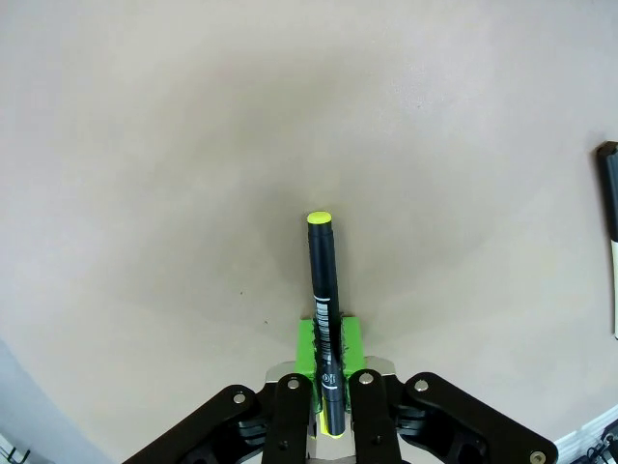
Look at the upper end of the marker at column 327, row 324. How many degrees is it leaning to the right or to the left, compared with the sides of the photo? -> Left by 5°
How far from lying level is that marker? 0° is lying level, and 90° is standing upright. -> 11°
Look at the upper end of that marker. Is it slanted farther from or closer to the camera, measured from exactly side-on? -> Closer
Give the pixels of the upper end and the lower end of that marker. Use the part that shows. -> column 317, row 211 and column 336, row 436
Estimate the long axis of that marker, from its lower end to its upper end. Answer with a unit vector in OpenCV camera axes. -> x=-0.09, y=-0.98, z=-0.19
